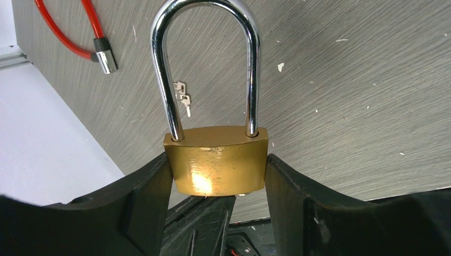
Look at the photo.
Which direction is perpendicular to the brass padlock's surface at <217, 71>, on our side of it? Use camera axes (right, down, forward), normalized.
x=-0.53, y=0.47, z=-0.70

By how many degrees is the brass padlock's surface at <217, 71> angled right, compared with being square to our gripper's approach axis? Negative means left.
-34

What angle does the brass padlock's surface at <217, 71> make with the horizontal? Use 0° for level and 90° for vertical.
0°

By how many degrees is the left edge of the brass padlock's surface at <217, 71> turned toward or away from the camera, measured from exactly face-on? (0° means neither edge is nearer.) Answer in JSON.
{"direction": "away", "degrees": 36}

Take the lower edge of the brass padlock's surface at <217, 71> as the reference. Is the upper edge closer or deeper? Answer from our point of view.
closer

